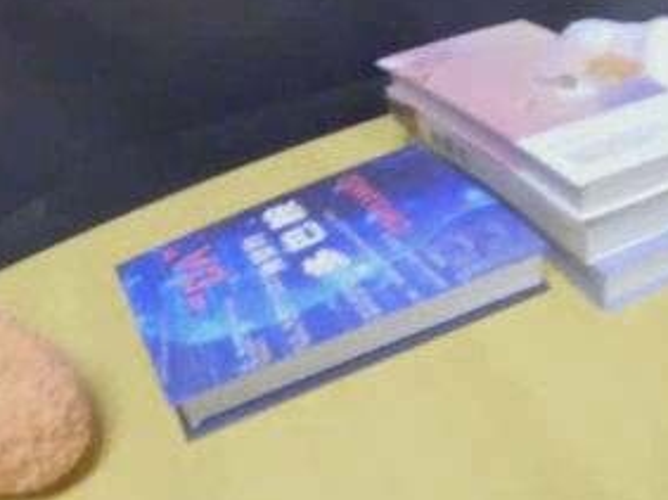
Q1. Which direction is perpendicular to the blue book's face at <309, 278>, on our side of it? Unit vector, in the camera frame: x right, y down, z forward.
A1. (-0.20, -0.76, -0.61)

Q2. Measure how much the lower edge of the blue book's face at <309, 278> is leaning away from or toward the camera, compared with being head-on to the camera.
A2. 49° toward the camera

